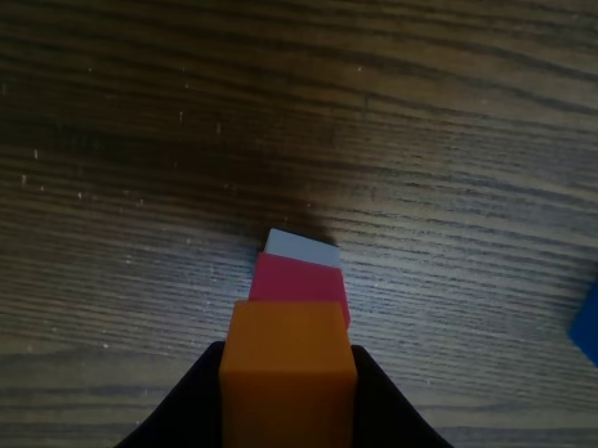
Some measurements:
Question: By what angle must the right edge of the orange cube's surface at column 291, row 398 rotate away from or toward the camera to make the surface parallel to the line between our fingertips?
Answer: turn it 4 degrees toward the camera

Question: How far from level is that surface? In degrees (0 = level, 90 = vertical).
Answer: 7 degrees

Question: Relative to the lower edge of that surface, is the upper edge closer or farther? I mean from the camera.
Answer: closer

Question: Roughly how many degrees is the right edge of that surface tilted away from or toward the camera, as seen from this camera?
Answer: 2 degrees away

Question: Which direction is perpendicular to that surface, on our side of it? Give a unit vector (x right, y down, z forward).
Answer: (0.05, 0.25, -0.97)

